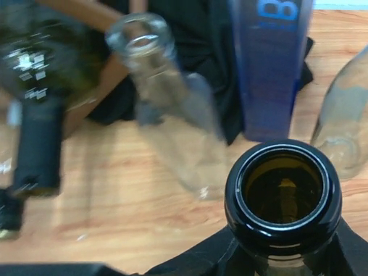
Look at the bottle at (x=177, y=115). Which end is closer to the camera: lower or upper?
The upper end
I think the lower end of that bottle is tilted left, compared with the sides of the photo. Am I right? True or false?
False
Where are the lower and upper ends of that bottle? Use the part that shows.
(x=218, y=198) and (x=129, y=14)
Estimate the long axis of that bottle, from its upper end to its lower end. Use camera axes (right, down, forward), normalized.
[0.25, 0.53, 0.81]
